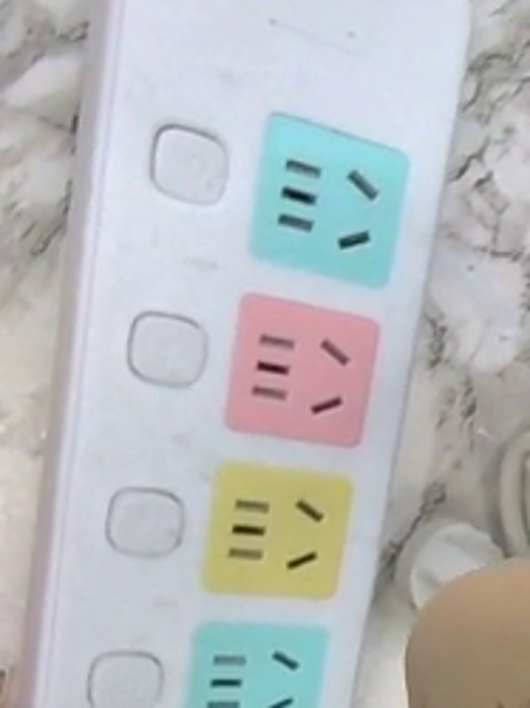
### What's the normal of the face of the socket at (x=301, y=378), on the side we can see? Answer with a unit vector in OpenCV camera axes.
(0.25, 0.13, -0.96)

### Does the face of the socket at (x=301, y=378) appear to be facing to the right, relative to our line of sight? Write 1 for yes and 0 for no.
1

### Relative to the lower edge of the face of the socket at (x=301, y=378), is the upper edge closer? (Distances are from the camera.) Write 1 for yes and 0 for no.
1

